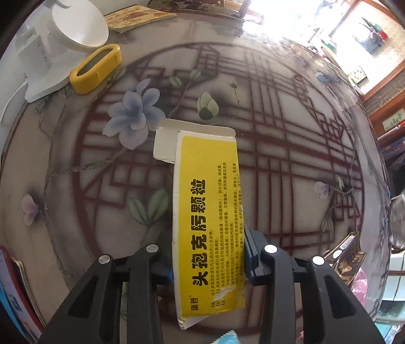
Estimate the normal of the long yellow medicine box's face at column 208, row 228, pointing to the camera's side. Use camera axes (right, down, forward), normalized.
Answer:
x=0.25, y=-0.29, z=-0.92
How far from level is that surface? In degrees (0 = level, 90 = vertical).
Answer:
6 deg.
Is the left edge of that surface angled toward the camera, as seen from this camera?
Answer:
Yes.
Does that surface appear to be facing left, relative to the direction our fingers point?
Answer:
No.
